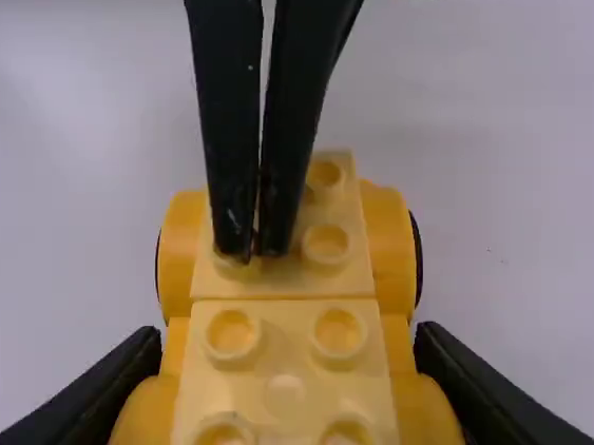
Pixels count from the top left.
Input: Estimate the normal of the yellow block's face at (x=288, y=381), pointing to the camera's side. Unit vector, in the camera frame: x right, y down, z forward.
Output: [-0.01, -0.59, -0.81]
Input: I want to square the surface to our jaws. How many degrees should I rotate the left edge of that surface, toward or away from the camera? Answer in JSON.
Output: {"turn": "none", "degrees": 0}
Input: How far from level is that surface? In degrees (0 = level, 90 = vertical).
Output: 2°
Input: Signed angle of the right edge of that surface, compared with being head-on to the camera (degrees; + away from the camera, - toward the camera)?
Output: -1
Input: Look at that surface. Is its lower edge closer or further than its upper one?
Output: closer
